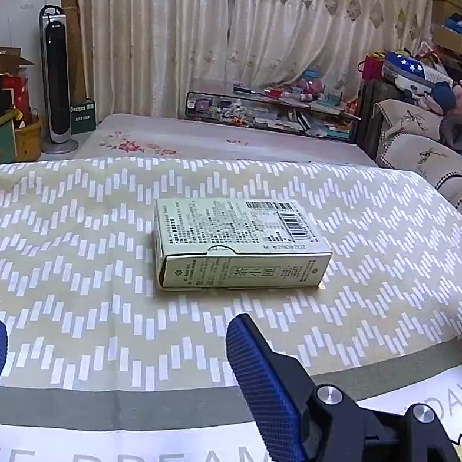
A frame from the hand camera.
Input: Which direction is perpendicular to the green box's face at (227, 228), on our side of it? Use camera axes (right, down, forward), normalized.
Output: x=0.16, y=-0.82, z=-0.55
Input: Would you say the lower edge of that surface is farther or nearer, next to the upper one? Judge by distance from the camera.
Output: Nearer.
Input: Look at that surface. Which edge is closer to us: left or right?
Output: The left edge.
